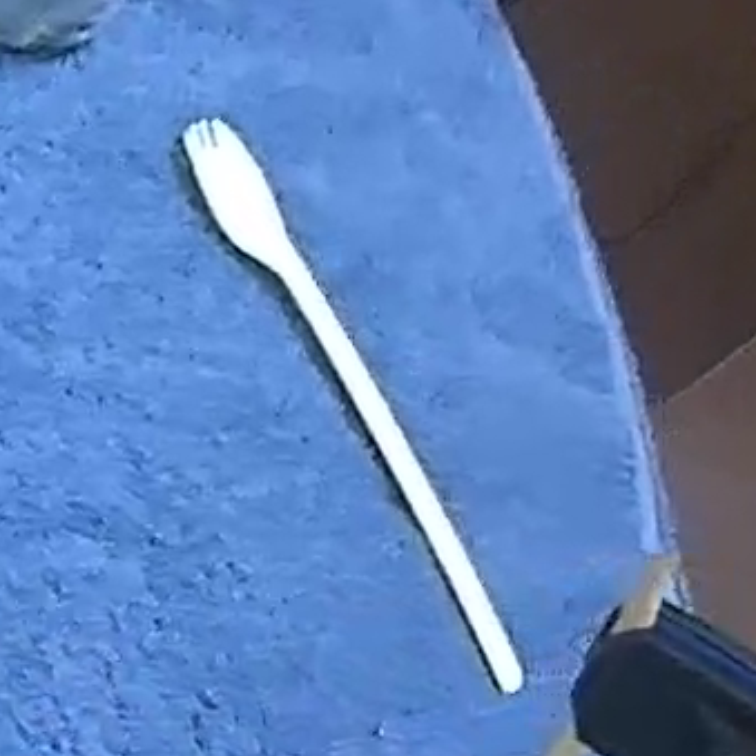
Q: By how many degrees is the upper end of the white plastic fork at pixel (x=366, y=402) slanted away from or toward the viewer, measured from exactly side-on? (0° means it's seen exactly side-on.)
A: Toward the viewer by 4°.
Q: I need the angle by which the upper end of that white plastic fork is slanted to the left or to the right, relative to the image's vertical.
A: To the left by 30°.
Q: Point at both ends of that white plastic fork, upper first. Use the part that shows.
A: (x=191, y=123) and (x=518, y=689)
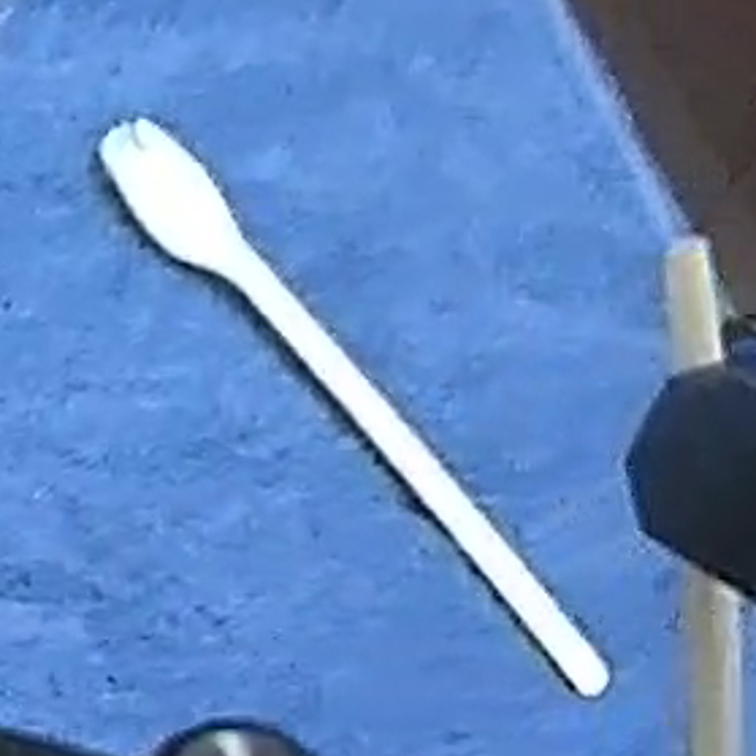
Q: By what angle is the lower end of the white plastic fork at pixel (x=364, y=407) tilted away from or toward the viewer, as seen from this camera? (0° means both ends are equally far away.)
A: Toward the viewer by 2°.
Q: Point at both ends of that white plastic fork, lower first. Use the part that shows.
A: (x=603, y=691) and (x=110, y=127)
